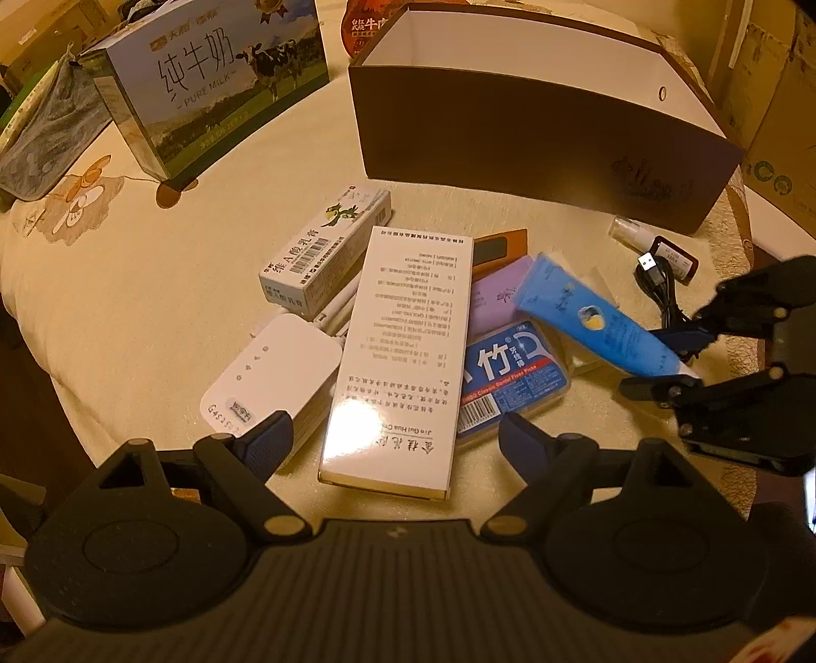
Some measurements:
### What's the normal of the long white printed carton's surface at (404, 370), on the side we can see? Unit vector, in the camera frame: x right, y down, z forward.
[0.00, -0.39, -0.92]

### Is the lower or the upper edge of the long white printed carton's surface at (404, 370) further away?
Upper

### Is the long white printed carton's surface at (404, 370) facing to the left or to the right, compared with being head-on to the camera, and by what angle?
0 degrees

